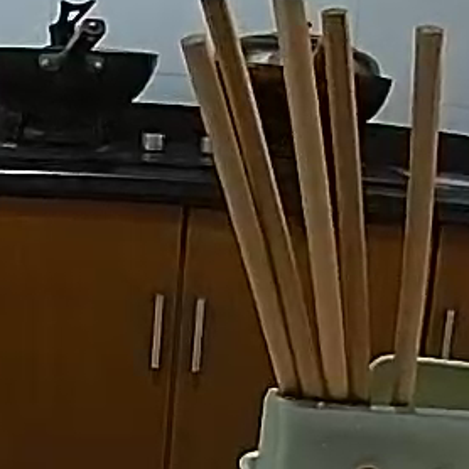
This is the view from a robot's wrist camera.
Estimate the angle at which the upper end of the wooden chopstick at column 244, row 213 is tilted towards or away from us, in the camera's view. 25 deg towards
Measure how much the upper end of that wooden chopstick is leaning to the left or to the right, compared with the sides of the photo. 15 deg left
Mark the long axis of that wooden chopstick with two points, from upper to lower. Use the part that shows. column 193, row 34 and column 290, row 394
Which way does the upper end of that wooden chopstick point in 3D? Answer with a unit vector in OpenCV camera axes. [-0.23, -0.87, -0.43]
